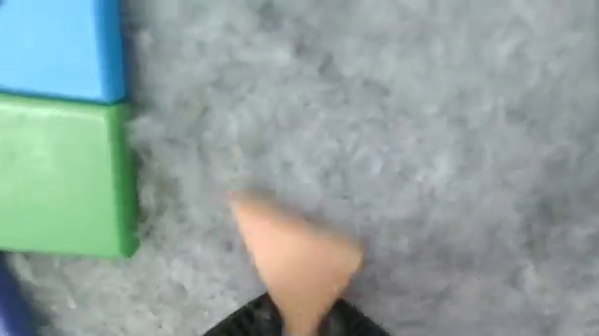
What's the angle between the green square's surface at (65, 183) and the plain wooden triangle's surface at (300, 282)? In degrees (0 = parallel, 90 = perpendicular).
3 degrees
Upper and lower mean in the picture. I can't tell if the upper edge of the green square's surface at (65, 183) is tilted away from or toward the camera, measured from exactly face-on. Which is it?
toward
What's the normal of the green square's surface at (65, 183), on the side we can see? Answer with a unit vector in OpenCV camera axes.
[-0.02, 0.28, -0.96]
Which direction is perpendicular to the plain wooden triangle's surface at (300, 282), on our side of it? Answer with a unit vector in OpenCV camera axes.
[-0.08, 0.29, -0.95]
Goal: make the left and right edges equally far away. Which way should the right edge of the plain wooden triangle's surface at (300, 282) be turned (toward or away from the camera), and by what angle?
turn it 5 degrees away from the camera
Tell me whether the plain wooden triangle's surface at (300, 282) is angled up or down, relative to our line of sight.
down
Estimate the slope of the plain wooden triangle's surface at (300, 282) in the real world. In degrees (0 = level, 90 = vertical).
2 degrees
